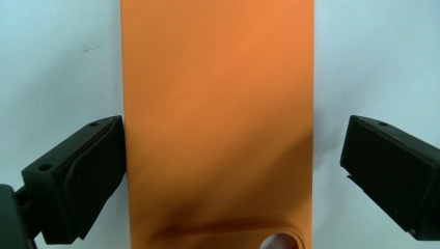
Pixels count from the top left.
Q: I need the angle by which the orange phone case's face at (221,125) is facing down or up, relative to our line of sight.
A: 4° down
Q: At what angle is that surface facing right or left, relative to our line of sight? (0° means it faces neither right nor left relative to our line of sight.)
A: 7° right
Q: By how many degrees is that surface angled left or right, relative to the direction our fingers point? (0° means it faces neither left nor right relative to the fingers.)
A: 7° right
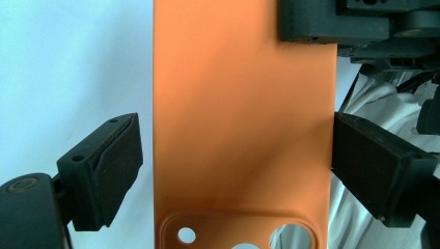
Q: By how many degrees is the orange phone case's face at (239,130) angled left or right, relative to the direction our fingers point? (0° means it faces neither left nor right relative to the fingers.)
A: 1° right
